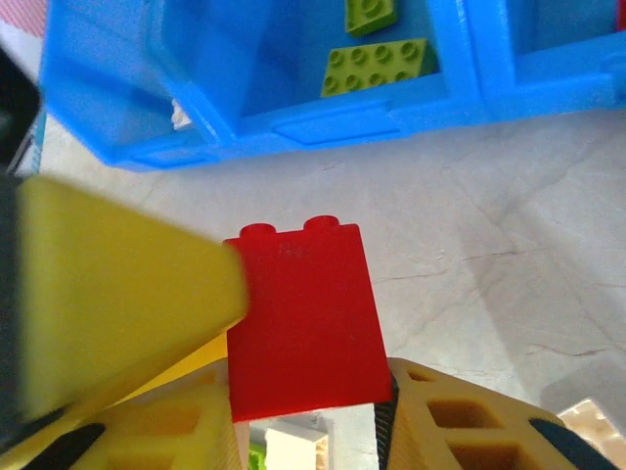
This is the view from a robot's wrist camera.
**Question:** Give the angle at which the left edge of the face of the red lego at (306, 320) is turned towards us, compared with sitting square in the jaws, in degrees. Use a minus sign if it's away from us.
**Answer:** 2

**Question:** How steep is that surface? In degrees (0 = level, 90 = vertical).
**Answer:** 38 degrees

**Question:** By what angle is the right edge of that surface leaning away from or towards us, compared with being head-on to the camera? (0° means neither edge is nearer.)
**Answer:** 1 degree away

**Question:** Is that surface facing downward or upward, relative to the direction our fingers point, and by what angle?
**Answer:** 45 degrees up

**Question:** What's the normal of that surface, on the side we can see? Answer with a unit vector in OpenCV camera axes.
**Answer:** [0.03, -0.33, -0.94]

